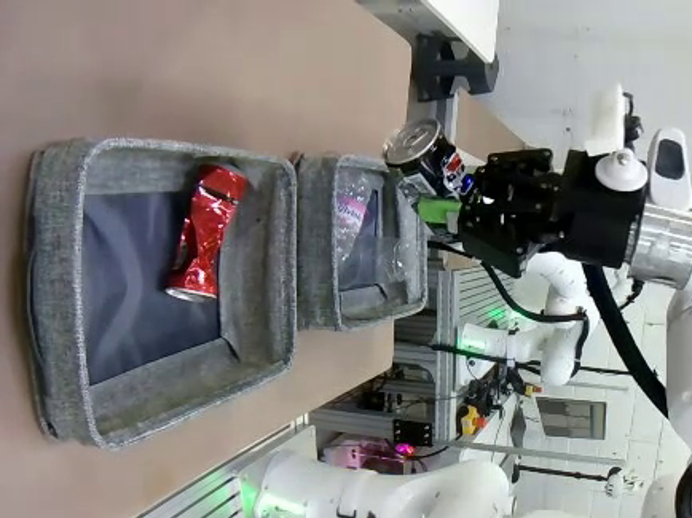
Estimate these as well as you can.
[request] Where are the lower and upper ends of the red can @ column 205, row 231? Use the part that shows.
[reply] column 186, row 299 and column 227, row 165
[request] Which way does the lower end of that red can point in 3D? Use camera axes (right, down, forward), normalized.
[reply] [-0.24, 0.94, -0.23]
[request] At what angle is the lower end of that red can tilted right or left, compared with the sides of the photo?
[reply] 17° left
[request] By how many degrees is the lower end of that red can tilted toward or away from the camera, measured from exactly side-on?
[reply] 12° toward
